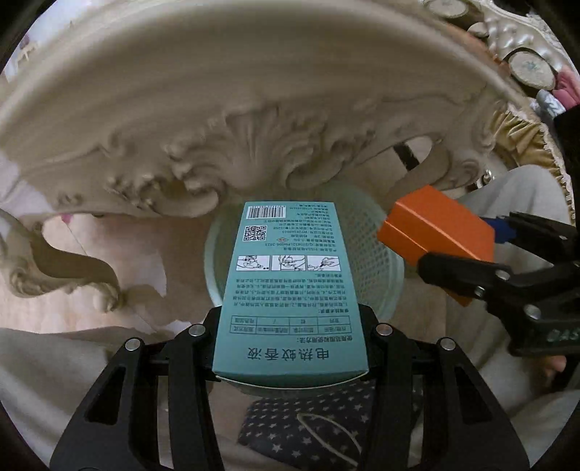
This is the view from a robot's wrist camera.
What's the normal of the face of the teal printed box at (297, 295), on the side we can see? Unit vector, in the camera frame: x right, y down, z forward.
x=0.01, y=-0.72, z=-0.69

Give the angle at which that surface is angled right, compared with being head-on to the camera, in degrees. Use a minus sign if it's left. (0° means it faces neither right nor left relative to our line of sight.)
3

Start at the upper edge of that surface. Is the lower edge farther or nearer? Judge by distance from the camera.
Nearer.

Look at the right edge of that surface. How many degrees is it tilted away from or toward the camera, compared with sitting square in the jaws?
0°.

